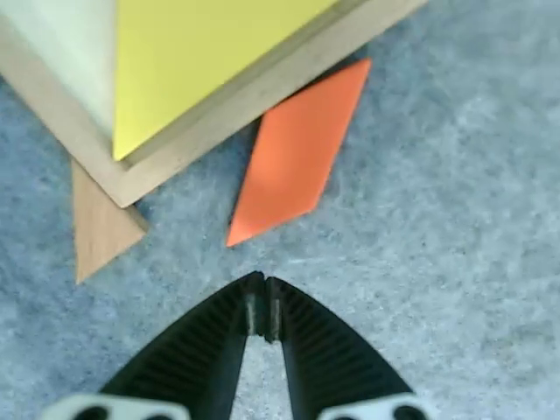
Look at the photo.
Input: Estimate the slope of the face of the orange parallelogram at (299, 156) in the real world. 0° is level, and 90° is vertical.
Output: 1°
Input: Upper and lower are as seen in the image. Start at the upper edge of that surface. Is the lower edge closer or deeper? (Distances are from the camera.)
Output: deeper
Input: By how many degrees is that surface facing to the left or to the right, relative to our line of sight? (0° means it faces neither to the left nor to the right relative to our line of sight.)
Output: 0°
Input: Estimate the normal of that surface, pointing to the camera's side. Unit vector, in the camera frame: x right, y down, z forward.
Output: x=-0.04, y=0.39, z=-0.92
